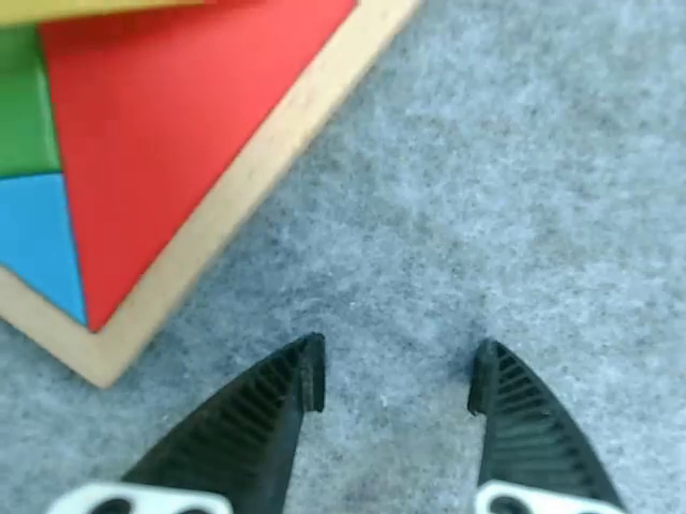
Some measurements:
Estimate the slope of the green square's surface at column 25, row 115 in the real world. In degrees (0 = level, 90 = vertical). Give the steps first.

Normal (right, down, forward): x=-0.05, y=0.13, z=-0.99
Up: x=-0.02, y=0.12, z=-0.99
Result: 2 deg

